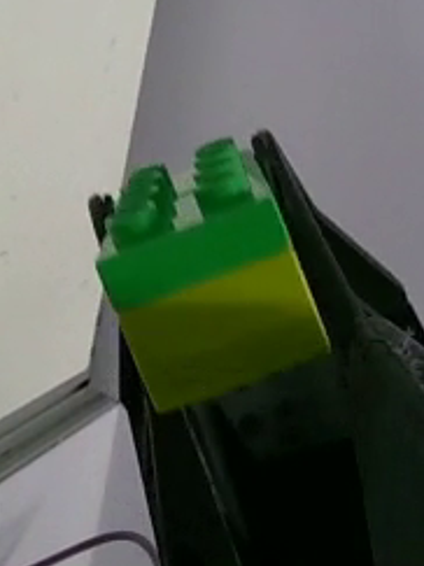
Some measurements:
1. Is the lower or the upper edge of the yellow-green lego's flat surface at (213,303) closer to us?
Upper
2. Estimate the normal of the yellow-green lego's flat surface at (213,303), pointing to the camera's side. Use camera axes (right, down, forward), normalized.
x=0.07, y=0.36, z=-0.93
